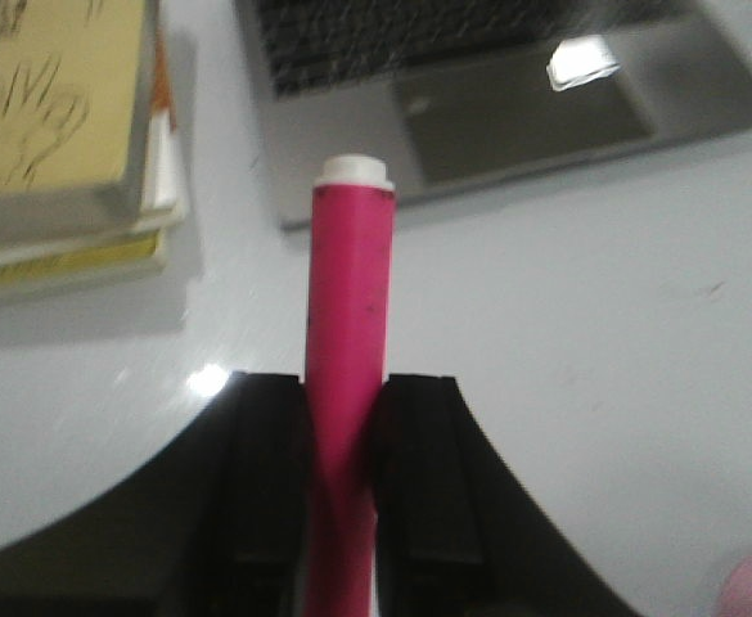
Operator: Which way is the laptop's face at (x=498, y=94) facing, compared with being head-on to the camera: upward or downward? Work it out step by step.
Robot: Normal (right, down, forward): [0.03, -0.48, -0.88]
Result: Up
